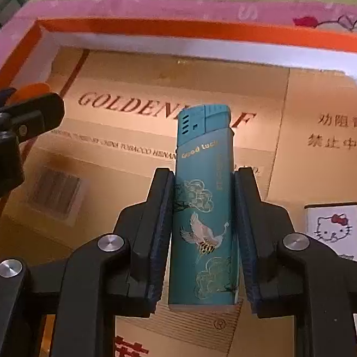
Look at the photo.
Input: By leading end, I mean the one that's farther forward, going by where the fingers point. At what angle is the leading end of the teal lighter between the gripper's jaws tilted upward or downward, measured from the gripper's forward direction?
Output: 34 degrees upward
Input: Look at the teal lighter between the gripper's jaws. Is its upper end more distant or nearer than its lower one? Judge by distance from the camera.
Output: More distant
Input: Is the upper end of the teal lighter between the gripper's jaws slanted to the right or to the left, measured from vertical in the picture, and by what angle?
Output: 0 degrees
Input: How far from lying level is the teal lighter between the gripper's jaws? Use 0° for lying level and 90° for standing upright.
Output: 2 degrees
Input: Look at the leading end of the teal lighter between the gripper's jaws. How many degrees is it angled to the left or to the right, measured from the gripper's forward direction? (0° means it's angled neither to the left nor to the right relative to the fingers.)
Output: 0 degrees
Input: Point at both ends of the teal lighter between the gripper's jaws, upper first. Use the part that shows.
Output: x=205, y=104 and x=205, y=308
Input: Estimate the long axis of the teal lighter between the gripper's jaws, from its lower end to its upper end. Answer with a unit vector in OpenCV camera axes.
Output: x=0.04, y=-0.89, z=0.45
